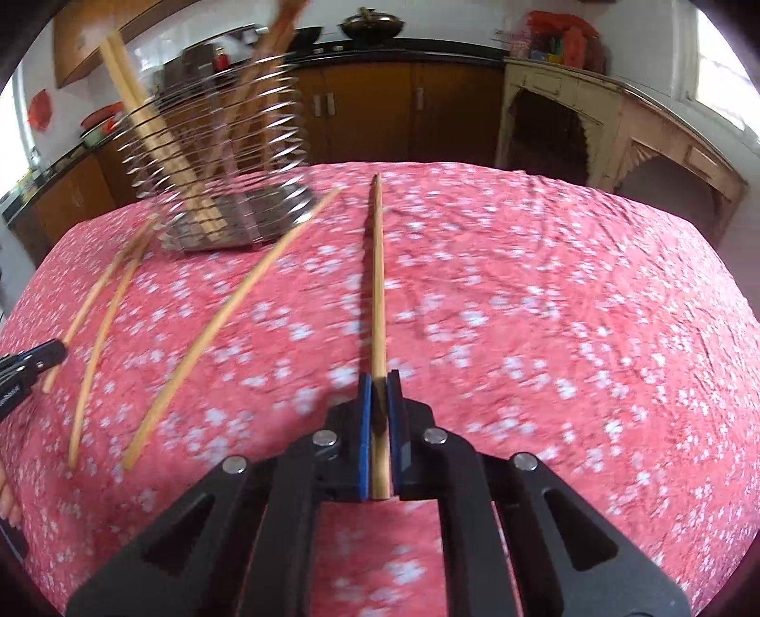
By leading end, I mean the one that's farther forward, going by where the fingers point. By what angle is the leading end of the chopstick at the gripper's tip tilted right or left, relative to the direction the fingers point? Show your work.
Ends: upper (377, 173); lower (381, 499)
Axis, lower to upper (right, down, forward): [-0.01, -0.76, 0.64]
Fingers: [-0.01, -0.25, 0.97]
Result: 1 deg left

